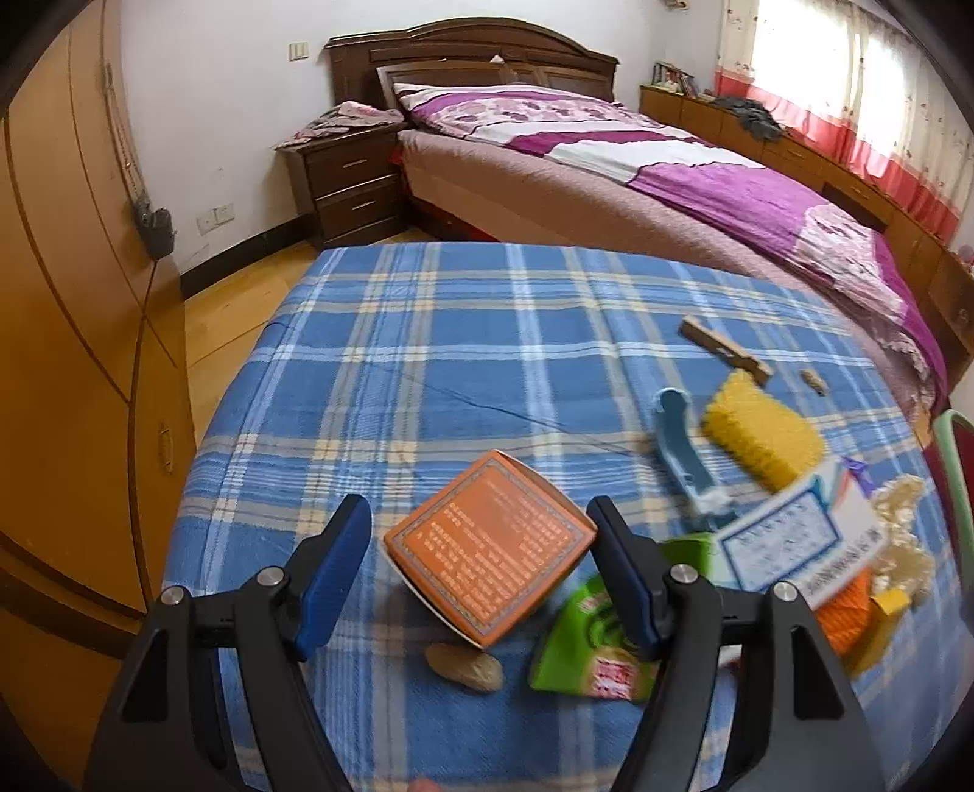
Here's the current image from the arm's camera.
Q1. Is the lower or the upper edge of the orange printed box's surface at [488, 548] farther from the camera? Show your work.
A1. Normal (right, down, forward): x=-0.01, y=-0.59, z=-0.80
Result: upper

